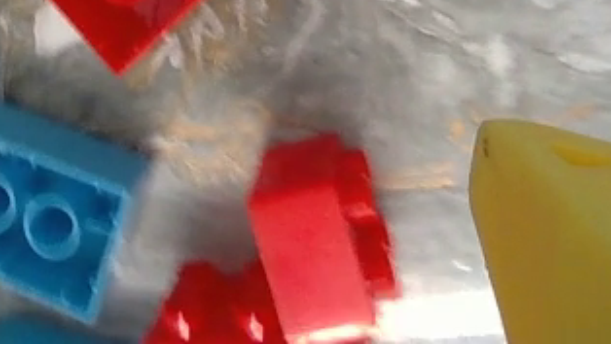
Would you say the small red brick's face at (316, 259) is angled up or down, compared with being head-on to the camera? down
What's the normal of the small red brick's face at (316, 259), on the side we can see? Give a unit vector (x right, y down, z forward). x=-0.06, y=0.36, z=-0.93
